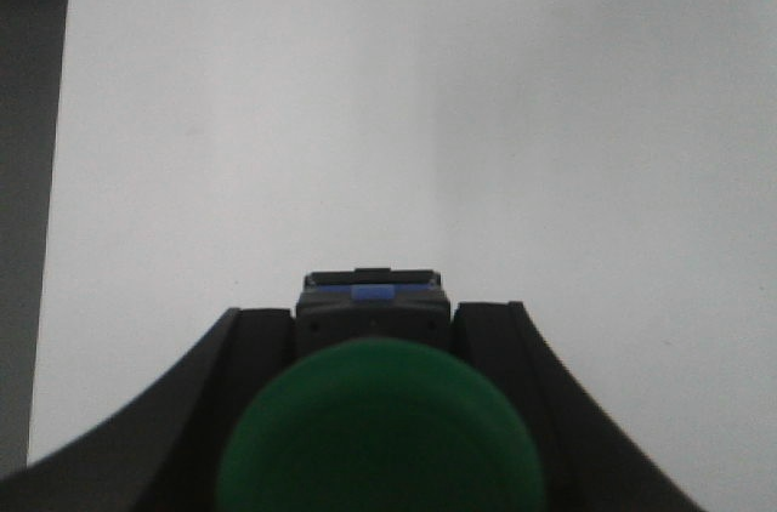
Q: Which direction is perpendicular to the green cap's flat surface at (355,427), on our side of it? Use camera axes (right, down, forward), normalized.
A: (-0.02, -0.51, -0.86)
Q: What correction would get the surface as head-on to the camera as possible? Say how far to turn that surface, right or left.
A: Turn it 4° right.
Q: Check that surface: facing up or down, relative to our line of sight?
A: Up.
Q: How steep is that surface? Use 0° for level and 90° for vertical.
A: 31°.
